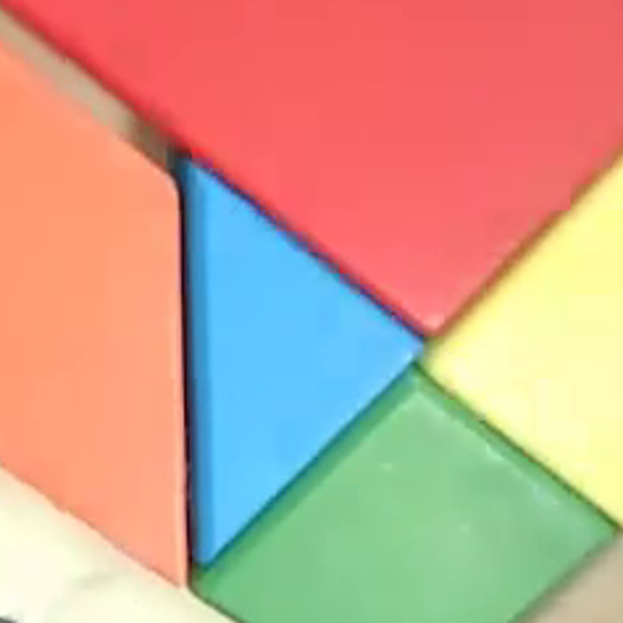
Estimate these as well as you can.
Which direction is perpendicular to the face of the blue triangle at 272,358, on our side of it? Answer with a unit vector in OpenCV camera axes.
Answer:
(0.33, 0.29, -0.90)
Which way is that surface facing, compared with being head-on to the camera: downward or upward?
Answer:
down
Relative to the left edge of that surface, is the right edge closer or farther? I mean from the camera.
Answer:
farther
